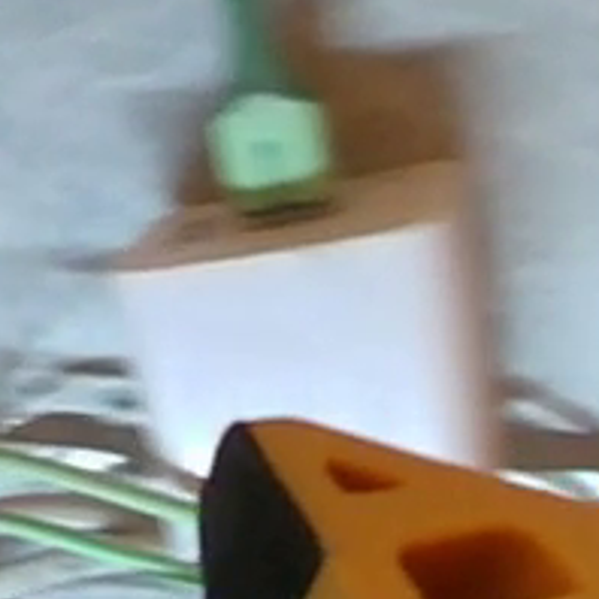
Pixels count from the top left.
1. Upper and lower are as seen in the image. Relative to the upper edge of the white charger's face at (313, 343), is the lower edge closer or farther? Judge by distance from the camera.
Farther
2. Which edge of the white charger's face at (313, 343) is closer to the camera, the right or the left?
The right edge
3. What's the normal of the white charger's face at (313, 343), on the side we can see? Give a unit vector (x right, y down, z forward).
(-0.19, 0.43, -0.88)
